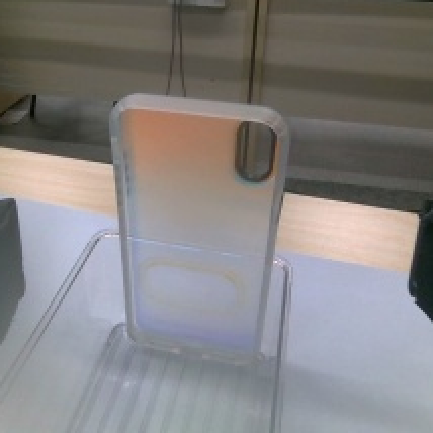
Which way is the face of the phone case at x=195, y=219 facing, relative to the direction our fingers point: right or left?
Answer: Left
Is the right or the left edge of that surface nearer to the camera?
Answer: Right
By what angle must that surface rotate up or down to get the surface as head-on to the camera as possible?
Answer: Turn it 37° up
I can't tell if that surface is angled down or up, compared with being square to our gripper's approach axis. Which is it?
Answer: Down
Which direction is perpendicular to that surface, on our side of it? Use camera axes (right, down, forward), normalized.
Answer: [-0.14, 0.59, -0.79]
